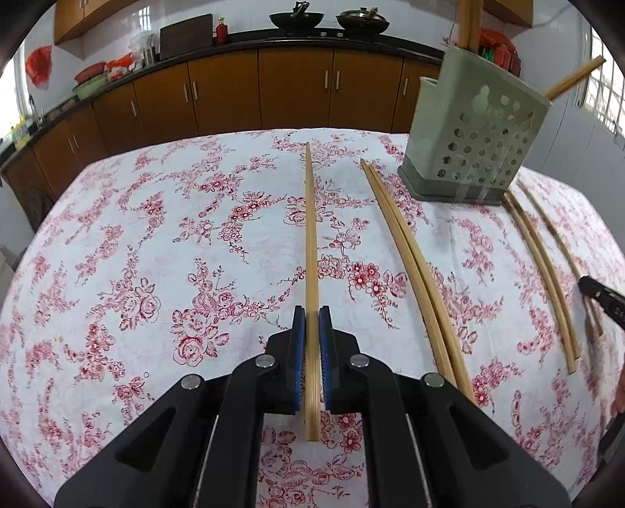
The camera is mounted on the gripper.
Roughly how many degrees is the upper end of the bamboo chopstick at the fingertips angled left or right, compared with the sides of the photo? Left by 1°
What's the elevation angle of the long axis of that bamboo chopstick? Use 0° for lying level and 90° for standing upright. 1°
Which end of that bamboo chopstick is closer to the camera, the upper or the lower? Lower
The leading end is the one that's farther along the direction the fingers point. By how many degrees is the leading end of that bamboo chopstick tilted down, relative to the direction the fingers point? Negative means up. -35
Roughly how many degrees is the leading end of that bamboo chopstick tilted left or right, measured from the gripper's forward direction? 0°
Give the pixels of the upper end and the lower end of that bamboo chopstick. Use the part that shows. (309,142) and (313,441)
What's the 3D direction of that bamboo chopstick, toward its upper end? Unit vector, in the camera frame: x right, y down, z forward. x=-0.01, y=-0.77, z=0.63
